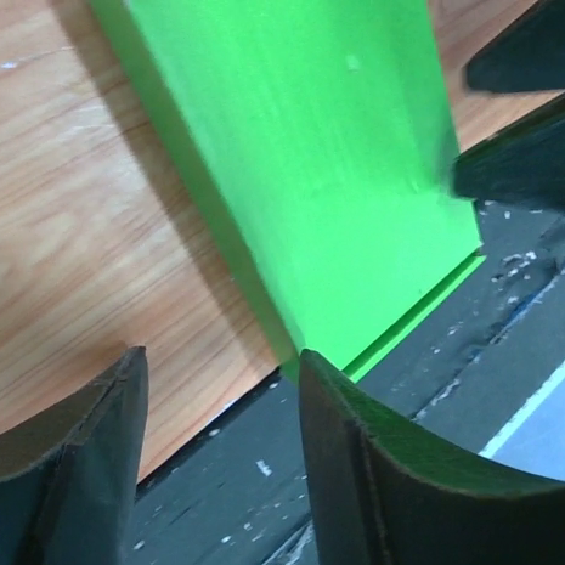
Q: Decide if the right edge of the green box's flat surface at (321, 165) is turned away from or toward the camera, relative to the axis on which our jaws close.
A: away from the camera
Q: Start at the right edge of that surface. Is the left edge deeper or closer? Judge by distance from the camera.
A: closer
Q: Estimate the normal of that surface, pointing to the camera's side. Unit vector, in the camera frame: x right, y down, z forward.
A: x=0.59, y=0.22, z=-0.78
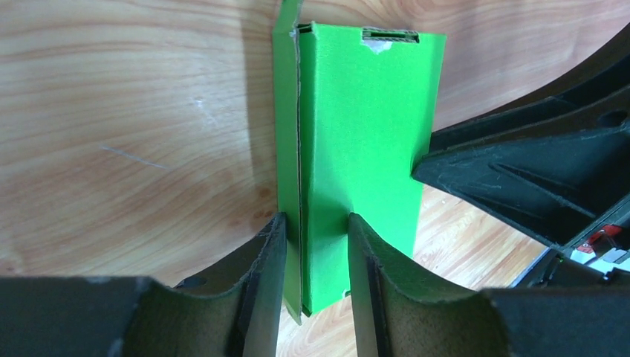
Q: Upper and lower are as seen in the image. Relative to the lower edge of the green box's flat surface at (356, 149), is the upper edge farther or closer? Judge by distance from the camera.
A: closer
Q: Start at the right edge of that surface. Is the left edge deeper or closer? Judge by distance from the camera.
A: closer
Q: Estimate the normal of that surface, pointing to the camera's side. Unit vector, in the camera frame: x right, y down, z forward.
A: x=0.59, y=0.31, z=-0.74
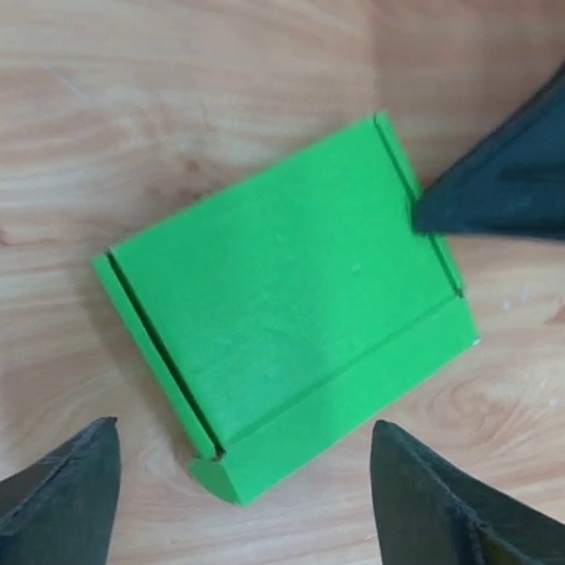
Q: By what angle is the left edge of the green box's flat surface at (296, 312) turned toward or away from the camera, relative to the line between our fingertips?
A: 20 degrees toward the camera
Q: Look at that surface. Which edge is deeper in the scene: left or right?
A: the right edge
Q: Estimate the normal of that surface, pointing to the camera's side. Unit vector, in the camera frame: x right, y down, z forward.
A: x=0.40, y=-0.15, z=-0.91
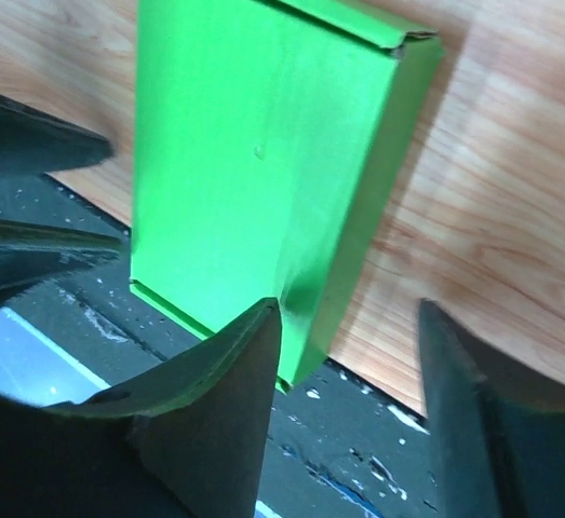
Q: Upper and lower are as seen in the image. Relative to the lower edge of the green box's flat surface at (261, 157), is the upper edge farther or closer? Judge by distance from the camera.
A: closer
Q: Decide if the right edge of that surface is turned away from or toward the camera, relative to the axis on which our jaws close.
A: toward the camera
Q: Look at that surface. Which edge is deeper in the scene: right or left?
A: the left edge
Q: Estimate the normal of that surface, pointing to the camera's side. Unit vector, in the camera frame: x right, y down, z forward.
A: x=-0.57, y=0.41, z=-0.71
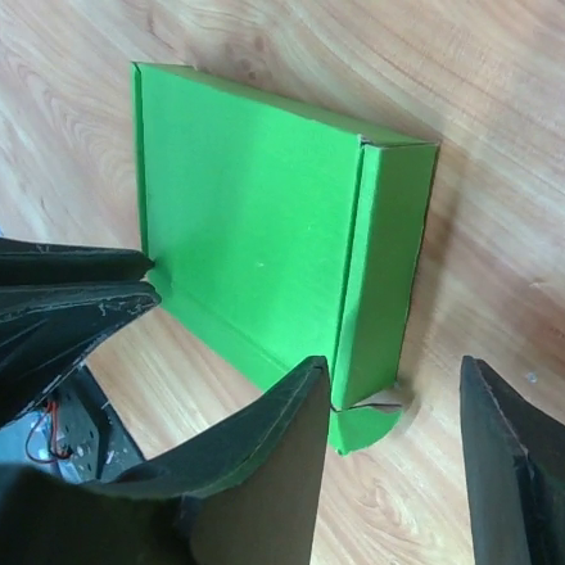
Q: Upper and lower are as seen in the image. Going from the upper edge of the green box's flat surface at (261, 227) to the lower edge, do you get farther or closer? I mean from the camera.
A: farther
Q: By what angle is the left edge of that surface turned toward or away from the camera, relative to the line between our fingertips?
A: 40 degrees away from the camera
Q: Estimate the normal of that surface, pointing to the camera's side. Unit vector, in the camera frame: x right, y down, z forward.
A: x=-0.78, y=0.20, z=-0.59
